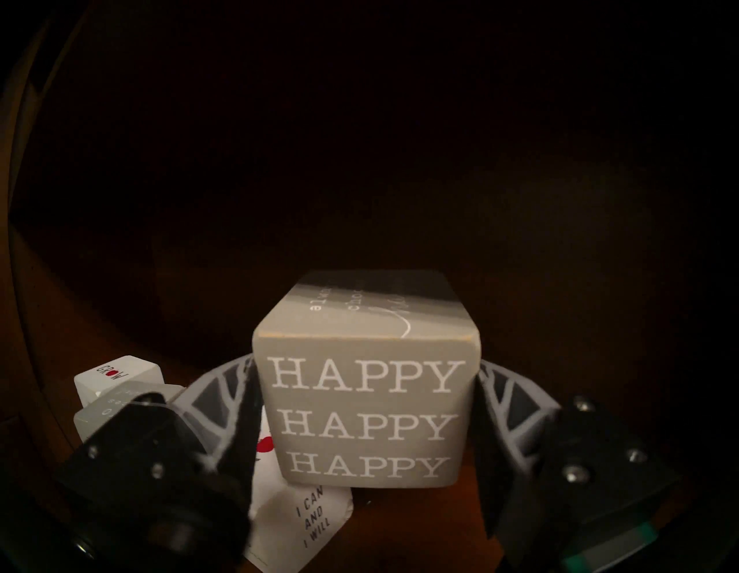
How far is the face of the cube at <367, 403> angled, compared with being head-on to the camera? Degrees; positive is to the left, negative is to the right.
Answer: 1
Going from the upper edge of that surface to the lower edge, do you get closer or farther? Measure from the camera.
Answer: Farther
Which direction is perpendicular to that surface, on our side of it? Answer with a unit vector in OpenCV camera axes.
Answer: (-0.01, 0.30, -0.95)
